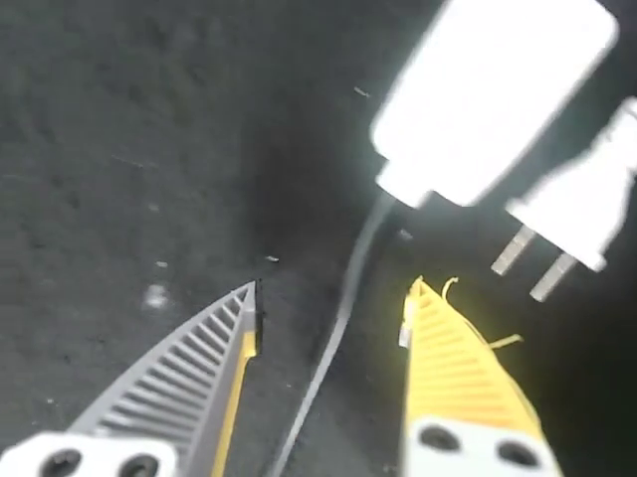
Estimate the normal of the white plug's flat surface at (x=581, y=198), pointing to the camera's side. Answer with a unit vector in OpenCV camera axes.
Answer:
x=-0.13, y=0.22, z=-0.97
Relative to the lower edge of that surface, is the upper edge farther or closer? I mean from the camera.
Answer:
closer
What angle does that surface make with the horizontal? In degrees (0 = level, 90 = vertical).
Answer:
3°
